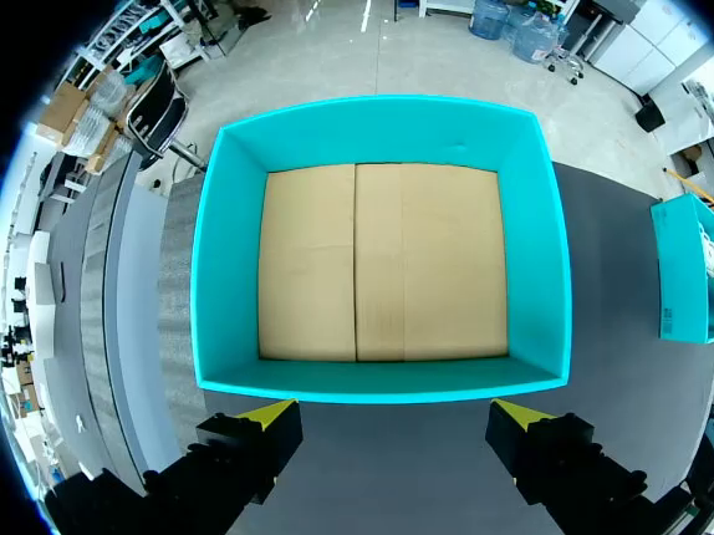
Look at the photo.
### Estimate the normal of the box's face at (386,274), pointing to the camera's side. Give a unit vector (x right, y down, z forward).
(-0.13, -0.15, -0.98)

